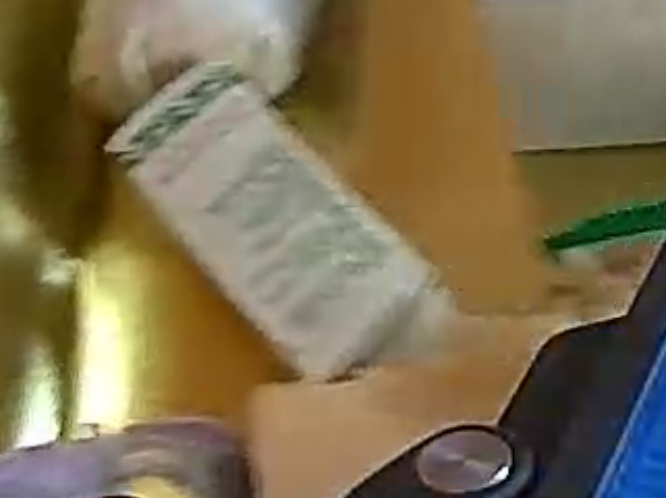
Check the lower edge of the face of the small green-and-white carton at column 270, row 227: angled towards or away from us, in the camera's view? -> Towards us.
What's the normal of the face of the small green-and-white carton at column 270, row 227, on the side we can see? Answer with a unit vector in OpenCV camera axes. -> [-0.29, -0.48, -0.83]
